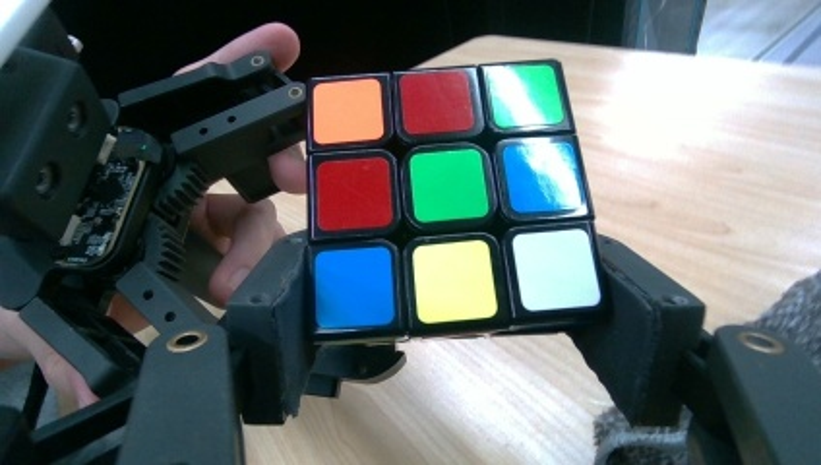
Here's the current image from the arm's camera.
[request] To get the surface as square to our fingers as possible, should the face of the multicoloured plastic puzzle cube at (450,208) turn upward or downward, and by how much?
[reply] Turn it down by 34°
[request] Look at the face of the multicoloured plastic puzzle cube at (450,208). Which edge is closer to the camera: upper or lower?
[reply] Lower
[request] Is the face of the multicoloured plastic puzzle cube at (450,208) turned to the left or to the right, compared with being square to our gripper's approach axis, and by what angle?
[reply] Left by 1°
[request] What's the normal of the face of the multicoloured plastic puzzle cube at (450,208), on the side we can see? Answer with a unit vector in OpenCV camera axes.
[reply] (0.00, -0.27, -0.96)
